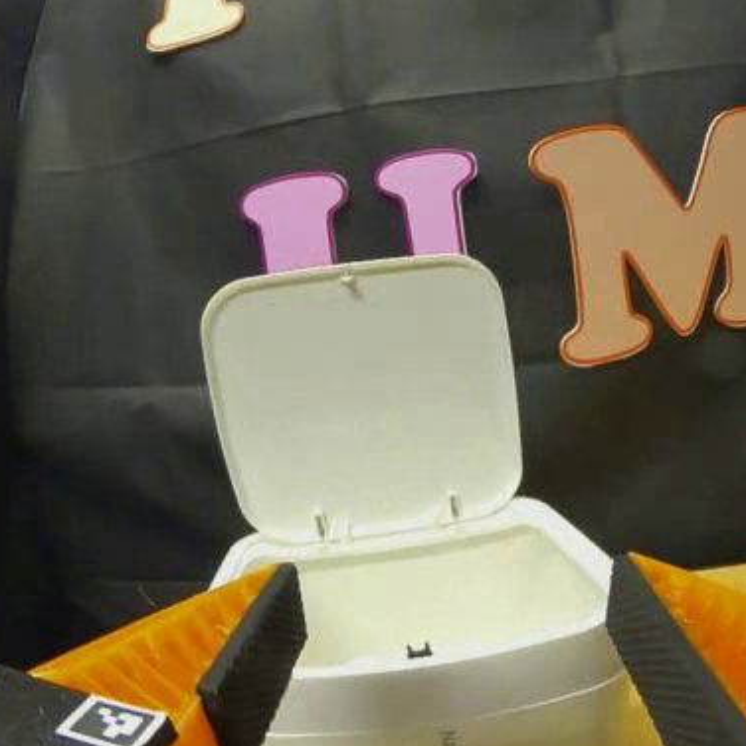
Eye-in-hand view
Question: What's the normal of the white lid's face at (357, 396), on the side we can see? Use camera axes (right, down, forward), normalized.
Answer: (0.08, 0.19, -0.98)

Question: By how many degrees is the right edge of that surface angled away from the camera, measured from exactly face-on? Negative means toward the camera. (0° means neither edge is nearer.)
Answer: 3

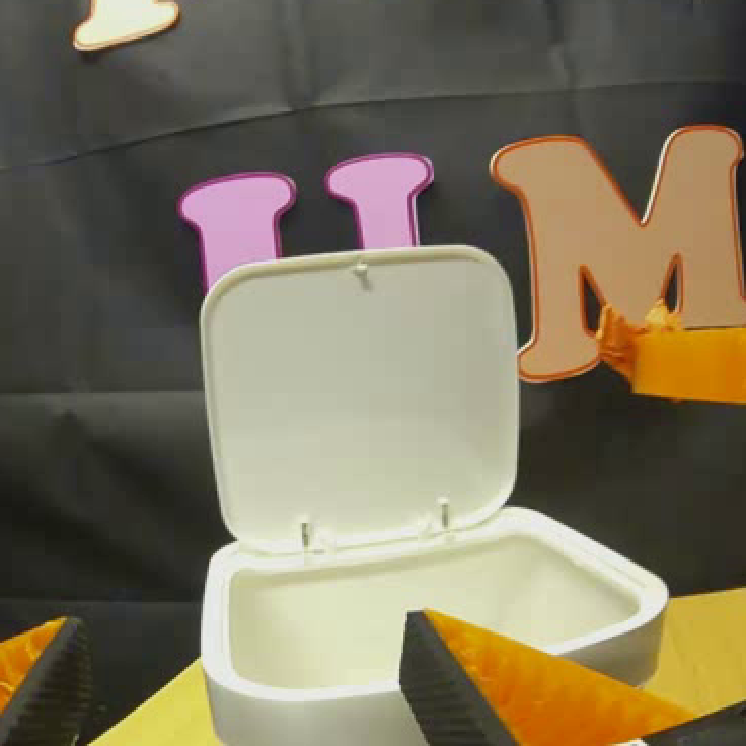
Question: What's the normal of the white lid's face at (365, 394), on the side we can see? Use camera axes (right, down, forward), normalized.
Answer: (0.25, 0.14, -0.96)

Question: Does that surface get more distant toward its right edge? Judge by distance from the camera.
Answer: Yes

